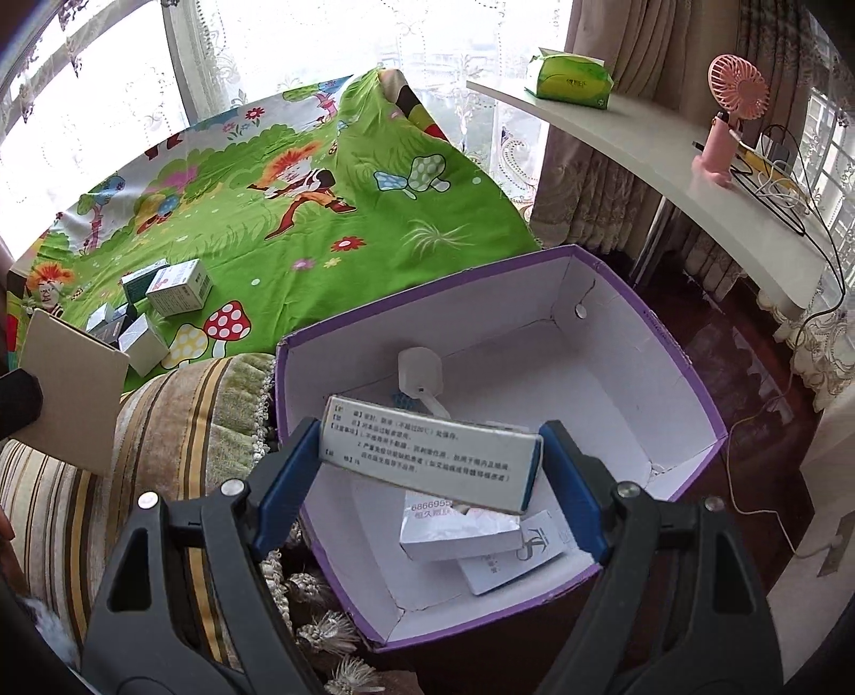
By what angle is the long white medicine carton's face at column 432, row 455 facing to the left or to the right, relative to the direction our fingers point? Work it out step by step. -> Normal (right, down, forward): x=-0.25, y=-0.27, z=-0.93
Fingers: x=0.01, y=-0.30, z=0.95
Result: 16° to the left
